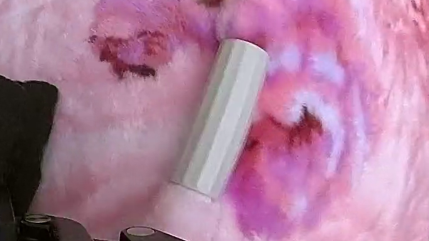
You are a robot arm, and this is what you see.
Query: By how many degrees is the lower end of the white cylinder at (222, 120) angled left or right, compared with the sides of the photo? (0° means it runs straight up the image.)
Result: 21° left
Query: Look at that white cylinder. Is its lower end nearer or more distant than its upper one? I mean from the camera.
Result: nearer
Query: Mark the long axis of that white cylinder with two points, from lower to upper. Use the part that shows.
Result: (191, 196) and (249, 42)
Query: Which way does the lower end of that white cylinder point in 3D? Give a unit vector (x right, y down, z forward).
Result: (-0.36, 0.91, -0.18)
